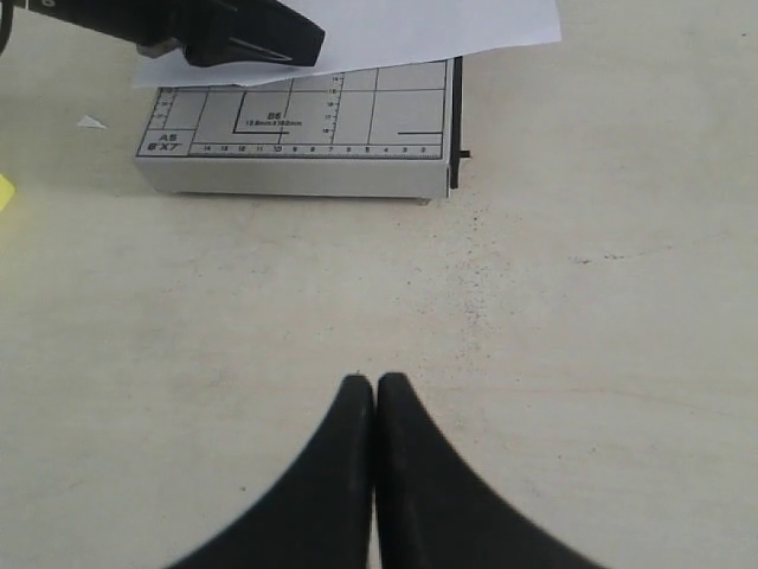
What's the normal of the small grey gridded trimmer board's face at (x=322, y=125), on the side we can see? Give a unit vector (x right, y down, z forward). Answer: [-0.11, -0.45, -0.89]
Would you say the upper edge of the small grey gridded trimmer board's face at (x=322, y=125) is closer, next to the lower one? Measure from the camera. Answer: No.
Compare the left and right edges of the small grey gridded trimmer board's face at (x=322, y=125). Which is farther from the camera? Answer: Left.
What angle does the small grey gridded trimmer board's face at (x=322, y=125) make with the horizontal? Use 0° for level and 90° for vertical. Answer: 1 deg.
